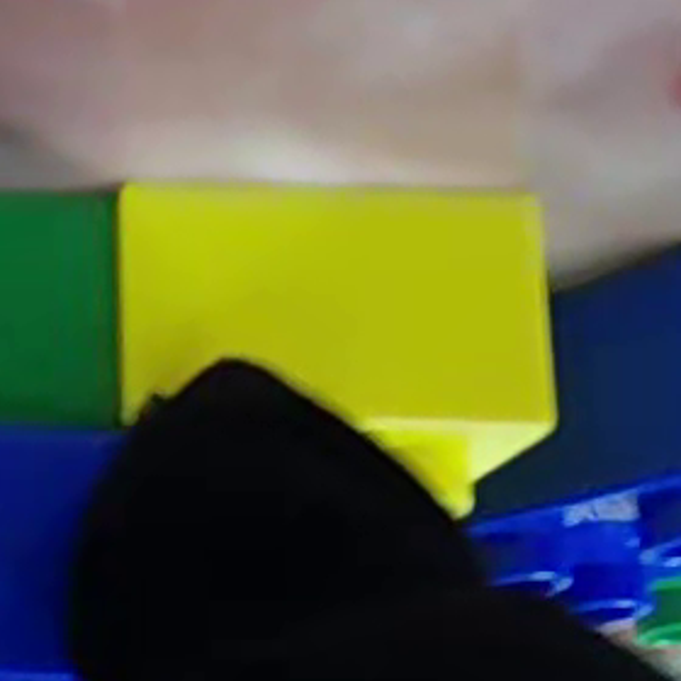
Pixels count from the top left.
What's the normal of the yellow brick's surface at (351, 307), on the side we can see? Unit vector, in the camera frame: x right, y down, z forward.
[0.38, -0.24, -0.89]

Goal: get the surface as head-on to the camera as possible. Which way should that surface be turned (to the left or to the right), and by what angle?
Turn it left by 23 degrees.

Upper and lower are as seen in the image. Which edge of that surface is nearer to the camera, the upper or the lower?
Lower.

